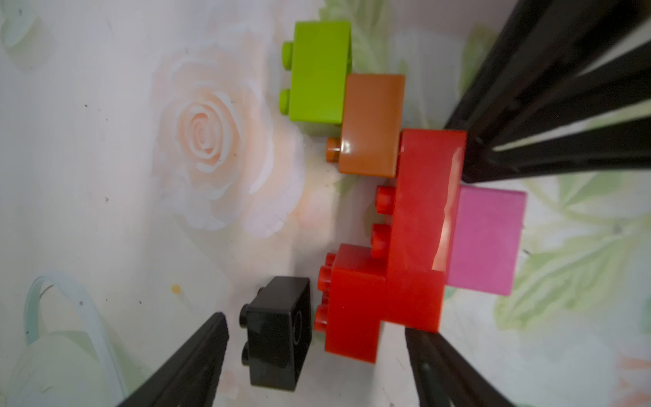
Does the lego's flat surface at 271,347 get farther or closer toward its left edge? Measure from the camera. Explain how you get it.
Normal (right, down, forward): [-0.15, 0.13, -0.98]
Result: farther
